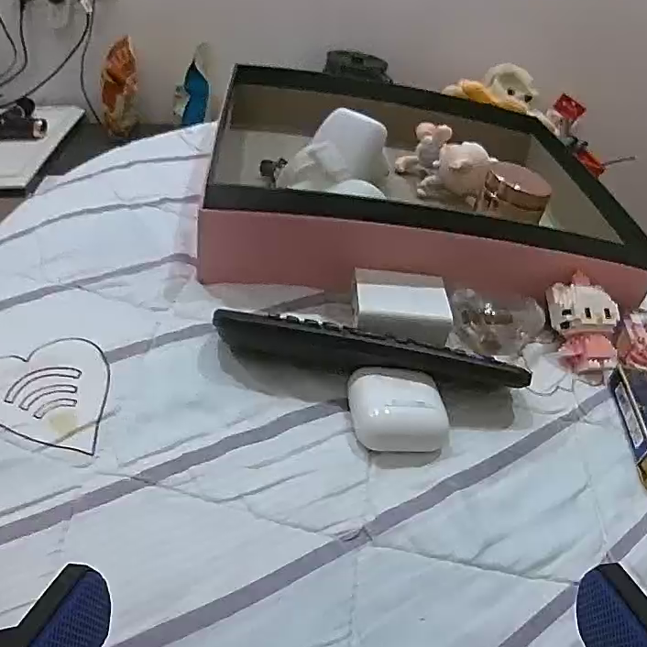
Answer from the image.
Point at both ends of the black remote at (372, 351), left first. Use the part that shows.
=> (212, 326) and (531, 379)
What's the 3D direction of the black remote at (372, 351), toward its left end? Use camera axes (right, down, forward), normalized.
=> x=-0.98, y=-0.16, z=-0.08
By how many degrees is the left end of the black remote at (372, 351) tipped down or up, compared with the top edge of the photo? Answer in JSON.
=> {"direction": "up", "degrees": 10}
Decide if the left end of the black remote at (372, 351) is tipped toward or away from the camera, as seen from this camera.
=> toward
